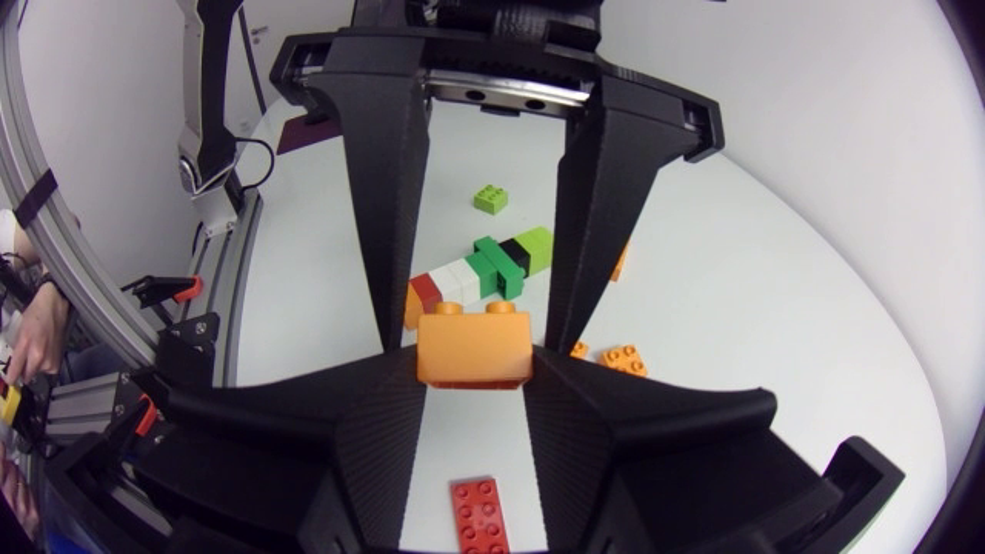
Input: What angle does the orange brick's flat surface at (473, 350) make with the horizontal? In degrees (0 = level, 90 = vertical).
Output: 25 degrees
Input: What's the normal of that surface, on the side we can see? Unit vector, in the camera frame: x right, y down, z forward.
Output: x=0.02, y=-0.30, z=-0.95
